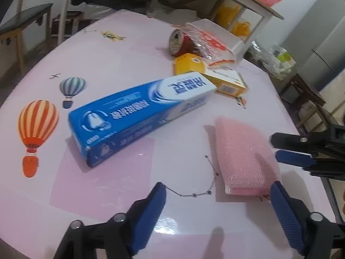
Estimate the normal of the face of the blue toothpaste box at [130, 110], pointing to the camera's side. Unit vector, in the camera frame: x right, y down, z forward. x=0.31, y=-0.62, z=-0.72
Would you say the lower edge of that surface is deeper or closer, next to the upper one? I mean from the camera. Closer
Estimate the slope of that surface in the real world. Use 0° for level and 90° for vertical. 1°
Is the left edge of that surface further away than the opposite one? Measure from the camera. Nope
